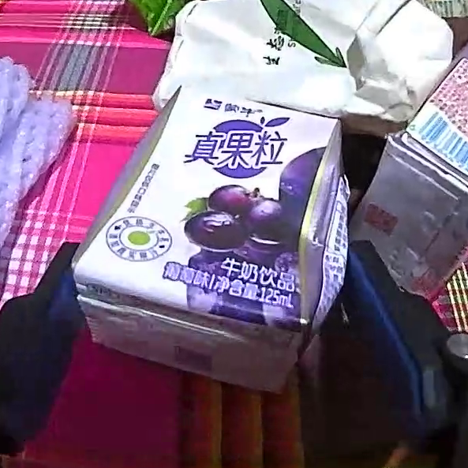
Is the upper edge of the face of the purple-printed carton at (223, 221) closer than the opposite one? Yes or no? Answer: no
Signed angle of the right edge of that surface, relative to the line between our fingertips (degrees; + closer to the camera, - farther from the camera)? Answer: 0
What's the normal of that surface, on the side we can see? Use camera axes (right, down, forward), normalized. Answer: x=0.04, y=-0.58, z=-0.81
